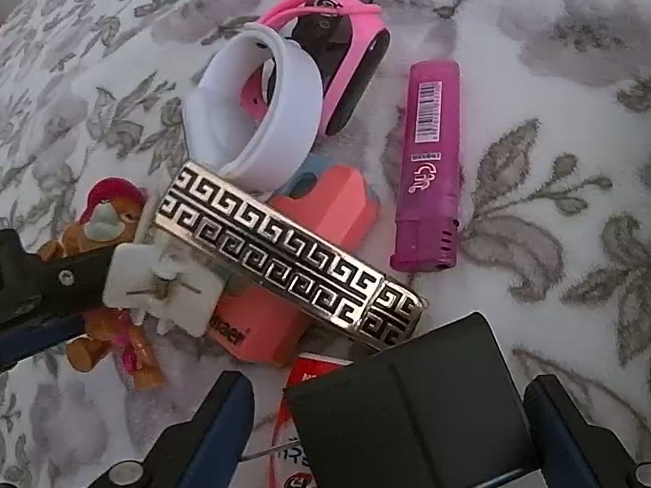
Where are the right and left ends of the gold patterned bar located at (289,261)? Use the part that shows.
(413,334) and (168,185)
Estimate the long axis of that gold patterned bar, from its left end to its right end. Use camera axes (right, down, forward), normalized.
x=0.86, y=0.52, z=-0.03
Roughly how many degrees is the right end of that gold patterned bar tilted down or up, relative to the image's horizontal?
Down by 31 degrees.
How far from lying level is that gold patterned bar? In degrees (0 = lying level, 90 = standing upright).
31 degrees.
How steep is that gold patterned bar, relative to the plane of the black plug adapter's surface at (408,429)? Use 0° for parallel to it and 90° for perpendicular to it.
15 degrees.
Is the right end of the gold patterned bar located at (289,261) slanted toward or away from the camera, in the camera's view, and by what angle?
Toward by 5 degrees.
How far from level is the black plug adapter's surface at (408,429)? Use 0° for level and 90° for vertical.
19 degrees.
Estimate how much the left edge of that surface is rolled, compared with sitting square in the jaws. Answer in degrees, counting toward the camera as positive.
0
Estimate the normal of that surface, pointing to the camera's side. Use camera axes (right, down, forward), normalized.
x=-0.10, y=-0.38, z=-0.92
